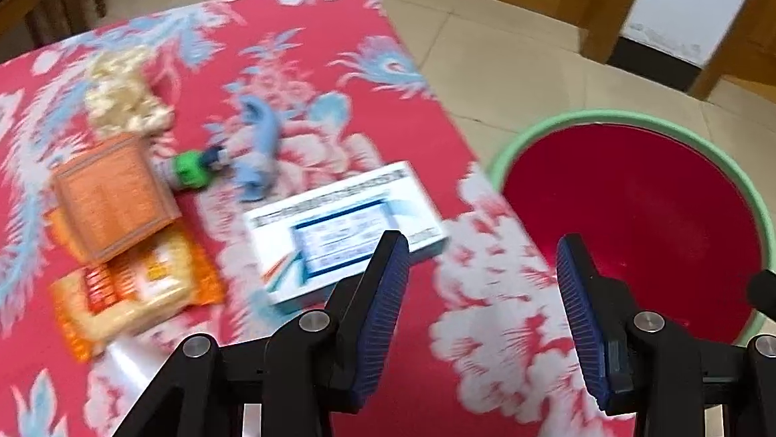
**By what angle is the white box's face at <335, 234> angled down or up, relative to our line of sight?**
27° up

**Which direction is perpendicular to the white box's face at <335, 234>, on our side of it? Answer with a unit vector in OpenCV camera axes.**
(0.05, -0.49, -0.87)

